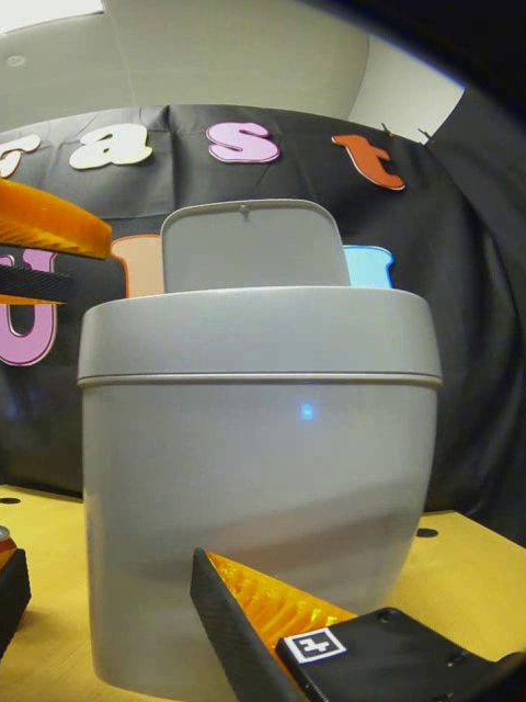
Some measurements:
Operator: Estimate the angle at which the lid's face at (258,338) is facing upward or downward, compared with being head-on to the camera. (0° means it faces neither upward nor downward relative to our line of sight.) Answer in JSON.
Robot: {"direction": "up", "degrees": 11}
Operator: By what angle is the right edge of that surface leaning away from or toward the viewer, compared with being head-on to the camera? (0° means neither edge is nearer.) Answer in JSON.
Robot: {"direction": "away", "degrees": 5}
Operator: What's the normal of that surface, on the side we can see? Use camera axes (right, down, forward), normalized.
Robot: [0.09, -0.16, -0.98]
